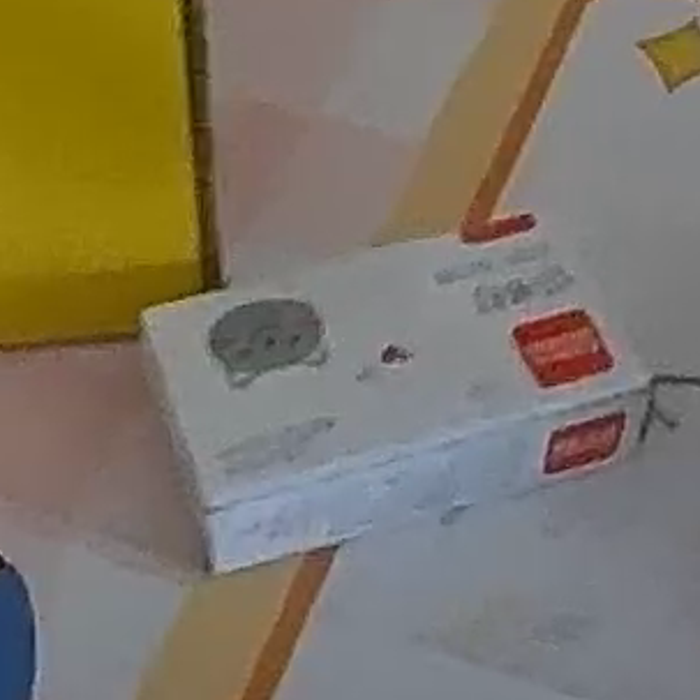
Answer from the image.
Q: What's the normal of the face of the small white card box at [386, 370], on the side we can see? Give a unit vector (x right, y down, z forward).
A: (0.01, -0.60, -0.80)
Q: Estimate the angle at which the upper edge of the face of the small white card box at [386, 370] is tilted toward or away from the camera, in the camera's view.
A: 36 degrees away from the camera
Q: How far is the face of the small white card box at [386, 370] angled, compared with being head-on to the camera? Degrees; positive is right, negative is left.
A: 2
